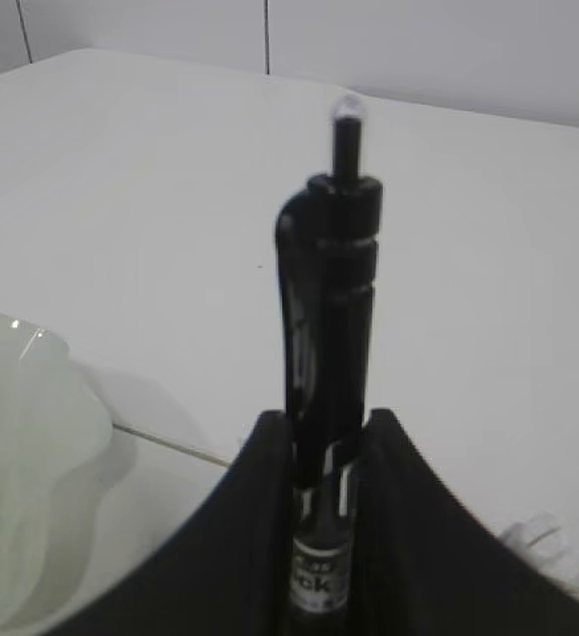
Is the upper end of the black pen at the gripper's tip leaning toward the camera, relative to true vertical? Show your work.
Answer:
Ends: upper (337, 96); lower (317, 634)
Axis, lower to upper (right, down, forward): x=0.01, y=-0.93, z=-0.37
Up: x=-0.02, y=-0.80, z=-0.60
Result: no
